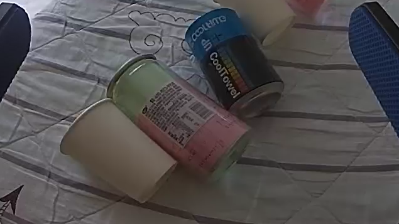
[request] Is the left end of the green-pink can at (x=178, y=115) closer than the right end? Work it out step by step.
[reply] Ends: left (x=121, y=67); right (x=236, y=160)
Axis, right to left (right, down, forward): x=-0.74, y=-0.60, z=0.30
Result: No
